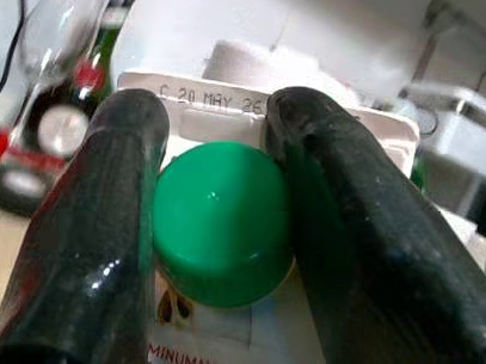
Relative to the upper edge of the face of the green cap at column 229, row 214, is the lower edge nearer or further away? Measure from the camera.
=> nearer
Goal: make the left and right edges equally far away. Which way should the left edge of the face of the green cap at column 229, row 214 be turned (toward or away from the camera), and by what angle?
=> turn it away from the camera by 1 deg
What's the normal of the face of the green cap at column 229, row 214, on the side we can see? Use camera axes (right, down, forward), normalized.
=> (0.04, -0.52, -0.86)
